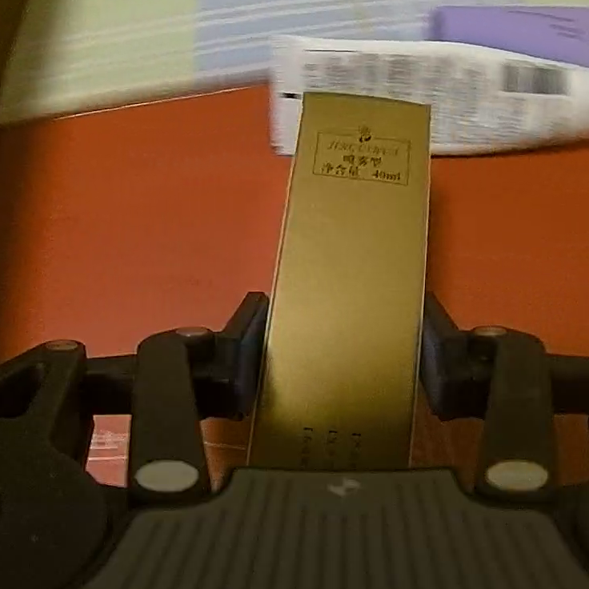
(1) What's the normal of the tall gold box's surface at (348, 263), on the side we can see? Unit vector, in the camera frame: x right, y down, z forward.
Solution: [-0.06, -0.25, -0.97]
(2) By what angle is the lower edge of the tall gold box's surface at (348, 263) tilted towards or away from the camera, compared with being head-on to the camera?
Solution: towards the camera by 17 degrees
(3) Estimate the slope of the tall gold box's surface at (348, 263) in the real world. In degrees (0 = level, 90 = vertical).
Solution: 1 degree
